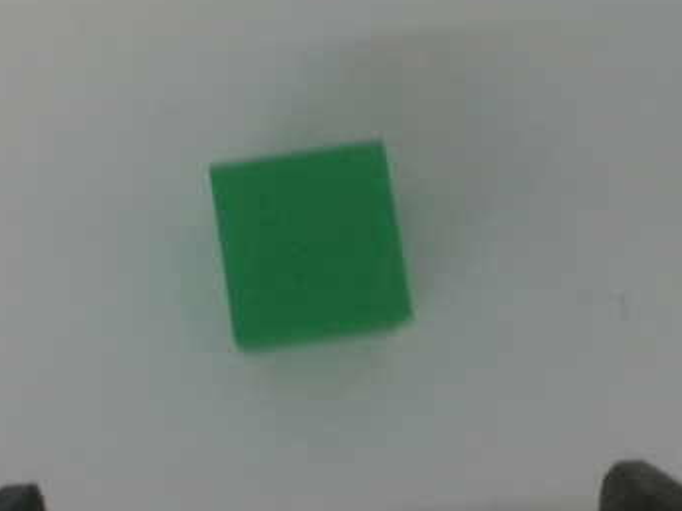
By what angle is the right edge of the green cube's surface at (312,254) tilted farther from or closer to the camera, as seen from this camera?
0°
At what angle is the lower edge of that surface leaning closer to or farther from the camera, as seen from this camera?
7° closer to the camera
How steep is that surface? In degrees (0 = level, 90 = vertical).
5°
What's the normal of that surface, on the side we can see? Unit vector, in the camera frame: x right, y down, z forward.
[0.04, -0.12, -0.99]
